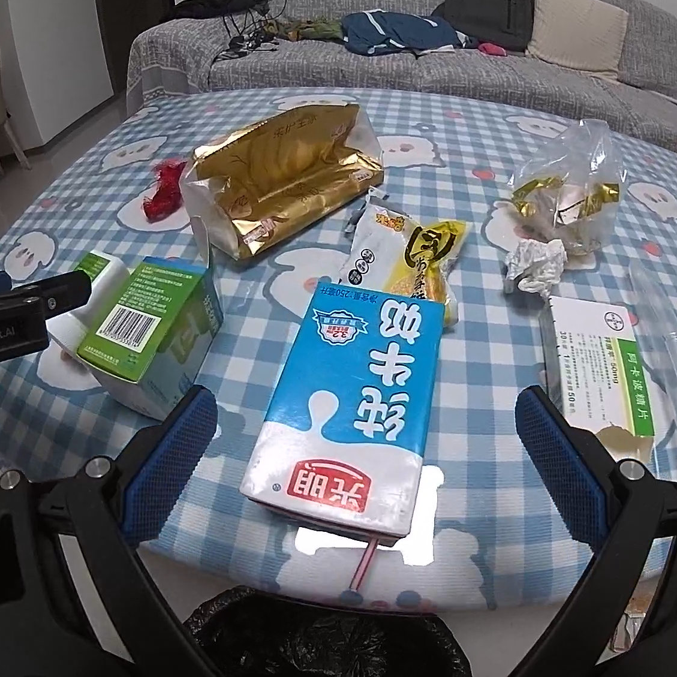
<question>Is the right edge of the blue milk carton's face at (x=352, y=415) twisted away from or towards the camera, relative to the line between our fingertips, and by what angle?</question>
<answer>away from the camera by 1 deg</answer>
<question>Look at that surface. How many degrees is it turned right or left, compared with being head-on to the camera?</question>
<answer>left by 1 deg</answer>
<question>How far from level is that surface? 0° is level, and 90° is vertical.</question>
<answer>1 deg</answer>
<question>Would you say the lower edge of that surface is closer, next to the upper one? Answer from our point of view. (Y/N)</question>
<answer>Y</answer>
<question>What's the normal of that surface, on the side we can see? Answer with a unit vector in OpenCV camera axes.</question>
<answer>x=-0.04, y=-0.55, z=-0.83</answer>
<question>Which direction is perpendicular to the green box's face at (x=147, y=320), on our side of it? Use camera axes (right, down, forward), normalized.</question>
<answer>x=0.00, y=-0.57, z=-0.82</answer>
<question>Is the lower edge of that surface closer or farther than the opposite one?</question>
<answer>closer</answer>
